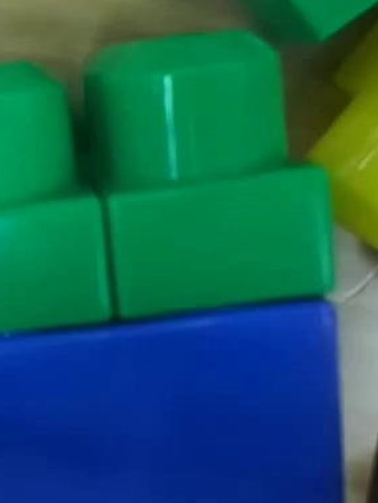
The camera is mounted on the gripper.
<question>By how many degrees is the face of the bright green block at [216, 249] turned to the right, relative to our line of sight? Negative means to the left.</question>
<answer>12</answer>
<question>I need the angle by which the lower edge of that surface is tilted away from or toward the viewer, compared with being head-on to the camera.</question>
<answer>11° away</answer>
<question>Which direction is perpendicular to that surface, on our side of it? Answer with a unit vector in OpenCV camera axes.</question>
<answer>[0.18, 0.20, -0.96]</answer>
